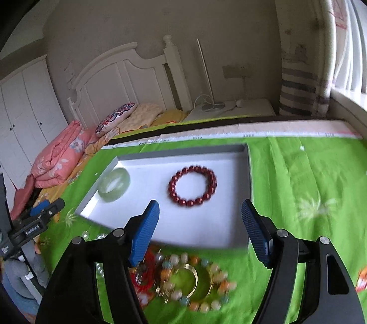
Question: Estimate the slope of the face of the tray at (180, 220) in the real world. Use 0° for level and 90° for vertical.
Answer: 1 deg

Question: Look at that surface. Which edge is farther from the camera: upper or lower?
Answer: upper

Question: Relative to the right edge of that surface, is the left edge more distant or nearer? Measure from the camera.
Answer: more distant

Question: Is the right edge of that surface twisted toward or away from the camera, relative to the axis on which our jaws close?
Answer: toward

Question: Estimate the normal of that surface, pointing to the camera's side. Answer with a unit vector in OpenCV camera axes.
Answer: x=-0.30, y=-0.76, z=-0.58

